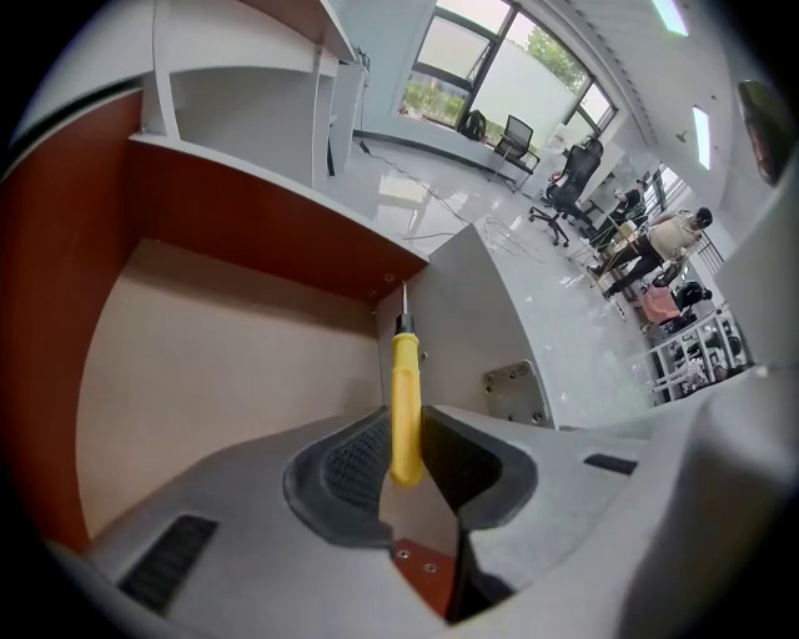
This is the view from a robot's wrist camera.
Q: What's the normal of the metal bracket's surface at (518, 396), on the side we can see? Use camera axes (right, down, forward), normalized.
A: (-0.76, -0.17, -0.63)
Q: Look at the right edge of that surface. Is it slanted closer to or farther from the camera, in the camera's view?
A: closer
